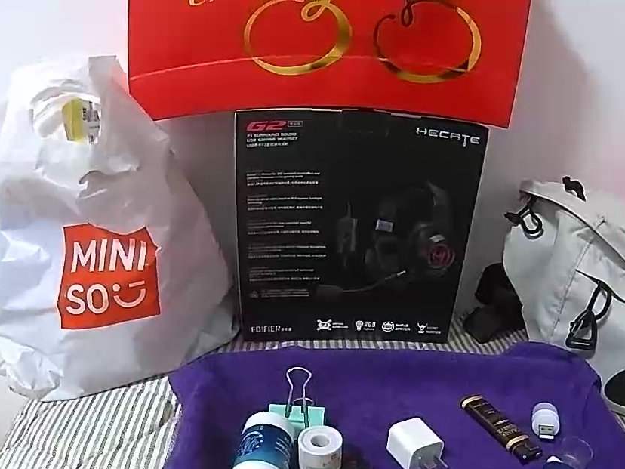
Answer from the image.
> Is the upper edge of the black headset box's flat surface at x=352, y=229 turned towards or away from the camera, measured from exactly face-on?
Towards
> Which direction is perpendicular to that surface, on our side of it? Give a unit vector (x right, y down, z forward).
x=0.02, y=0.28, z=-0.96
